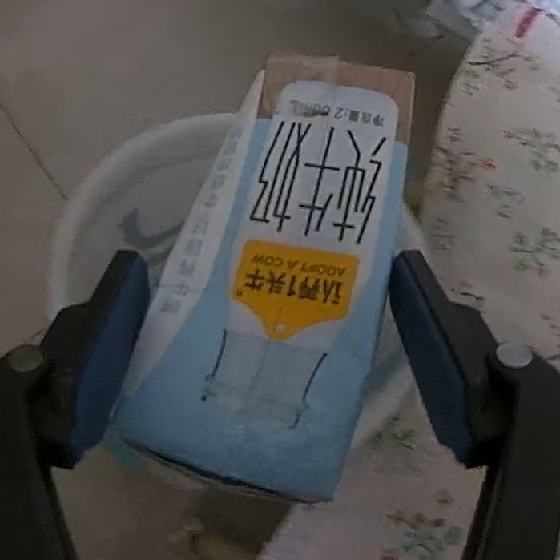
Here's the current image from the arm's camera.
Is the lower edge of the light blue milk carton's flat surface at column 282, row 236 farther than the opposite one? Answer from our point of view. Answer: no
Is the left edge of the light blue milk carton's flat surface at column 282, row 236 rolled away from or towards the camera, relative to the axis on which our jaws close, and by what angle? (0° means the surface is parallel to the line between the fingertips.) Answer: 6 degrees away from the camera
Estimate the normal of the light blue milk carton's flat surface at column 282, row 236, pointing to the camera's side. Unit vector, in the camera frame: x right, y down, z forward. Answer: (-0.07, -0.30, -0.95)
